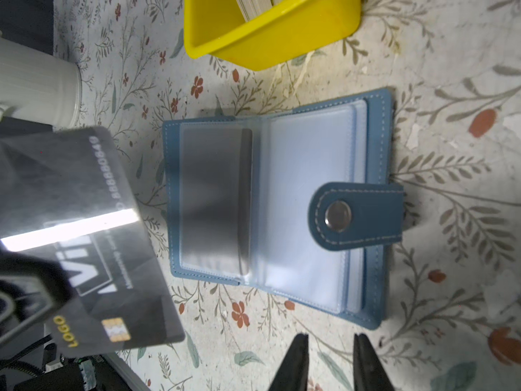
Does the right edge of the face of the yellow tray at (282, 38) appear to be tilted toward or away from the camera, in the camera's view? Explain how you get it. Normal (right, down, forward): [0.15, 0.98, 0.11]
Result: Away from the camera.
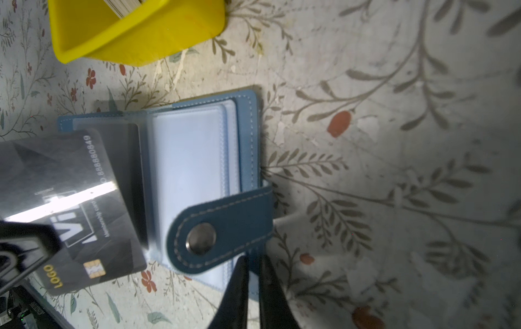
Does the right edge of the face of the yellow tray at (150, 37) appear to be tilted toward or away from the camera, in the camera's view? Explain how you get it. Normal (right, down, forward): [0.17, 0.93, 0.31]
Result: Away from the camera.
